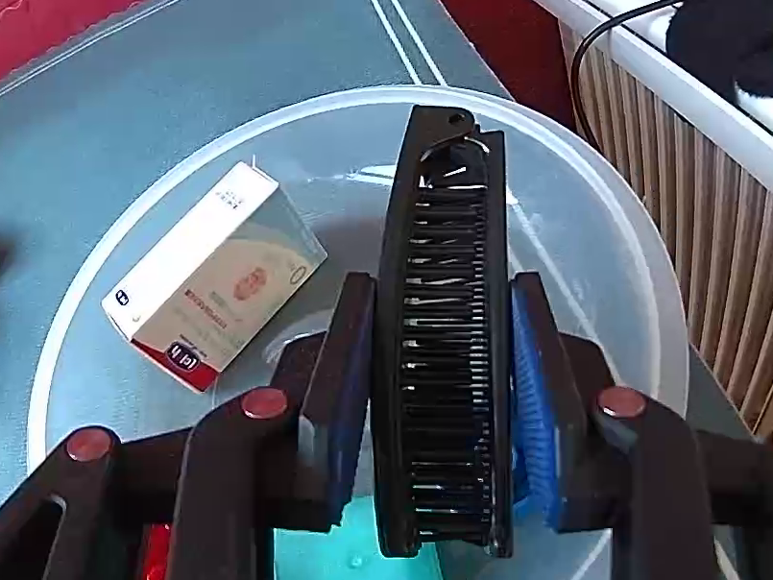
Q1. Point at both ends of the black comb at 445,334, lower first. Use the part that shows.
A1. 436,558 and 452,106

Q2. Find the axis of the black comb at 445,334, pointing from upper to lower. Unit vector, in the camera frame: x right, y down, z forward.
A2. [-0.08, 0.93, -0.36]

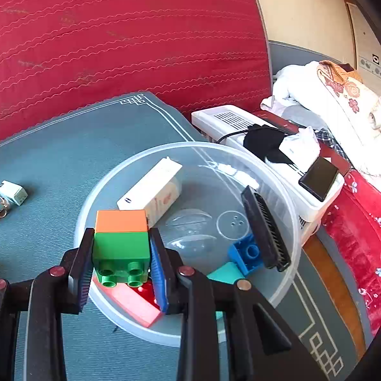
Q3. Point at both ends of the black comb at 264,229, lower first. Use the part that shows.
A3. 279,272 and 245,187

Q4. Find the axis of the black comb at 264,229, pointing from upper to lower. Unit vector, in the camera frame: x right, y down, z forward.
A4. [0.12, 0.62, -0.77]

